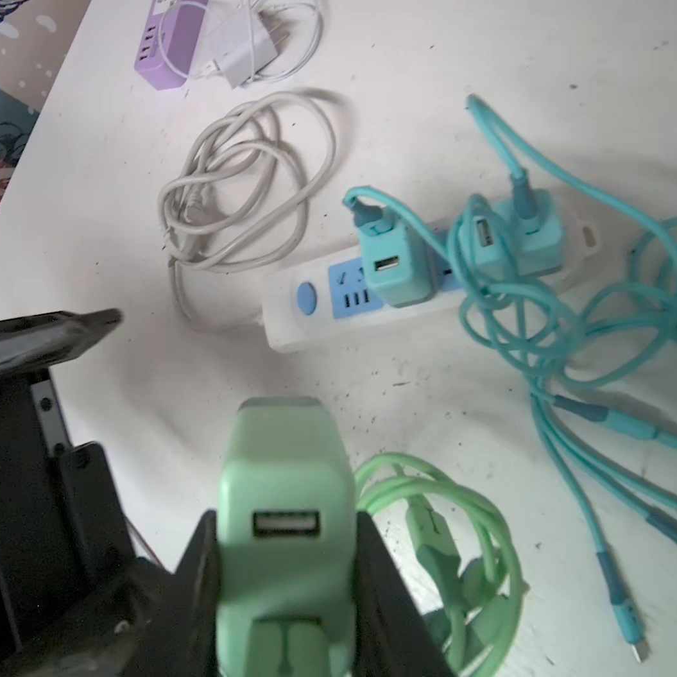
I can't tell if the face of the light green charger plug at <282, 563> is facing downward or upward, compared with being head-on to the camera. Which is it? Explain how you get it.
Normal (right, down, forward): (0.15, 0.13, -0.98)
Result: downward

